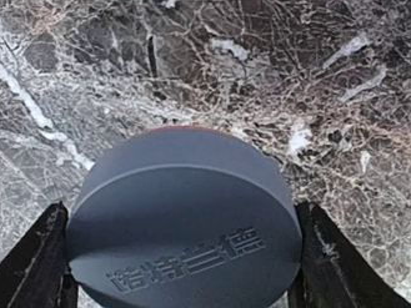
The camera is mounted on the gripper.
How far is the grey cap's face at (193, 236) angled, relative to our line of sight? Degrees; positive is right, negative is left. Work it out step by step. Normal (right, down, forward): x=0.03, y=0.45, z=-0.89
Result: 0
